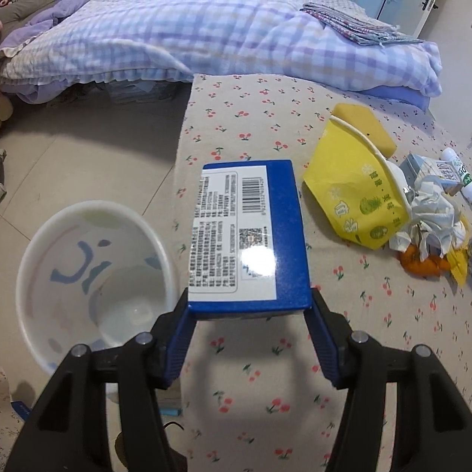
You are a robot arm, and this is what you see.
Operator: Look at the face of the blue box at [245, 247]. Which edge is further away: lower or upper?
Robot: upper
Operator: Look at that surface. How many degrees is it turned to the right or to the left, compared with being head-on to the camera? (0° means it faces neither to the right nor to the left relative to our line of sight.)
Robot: left by 3 degrees
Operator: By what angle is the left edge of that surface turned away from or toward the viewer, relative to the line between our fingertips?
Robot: away by 2 degrees
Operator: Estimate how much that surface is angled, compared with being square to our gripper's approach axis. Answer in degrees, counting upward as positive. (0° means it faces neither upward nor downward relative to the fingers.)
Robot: 42
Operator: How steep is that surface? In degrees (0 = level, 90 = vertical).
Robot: 9 degrees
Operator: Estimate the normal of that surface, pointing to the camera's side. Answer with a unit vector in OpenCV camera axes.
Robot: x=-0.08, y=-0.45, z=-0.89
